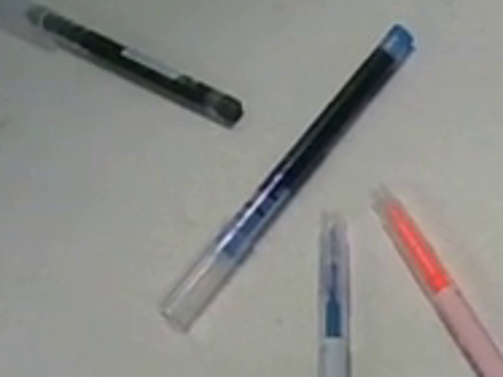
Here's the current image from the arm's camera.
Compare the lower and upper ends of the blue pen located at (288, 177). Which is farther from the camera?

upper

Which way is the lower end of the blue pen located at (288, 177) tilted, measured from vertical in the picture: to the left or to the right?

left

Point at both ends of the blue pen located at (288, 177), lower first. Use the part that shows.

(169, 323) and (408, 31)

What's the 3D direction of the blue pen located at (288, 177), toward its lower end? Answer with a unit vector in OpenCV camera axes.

[-0.62, 0.76, -0.20]

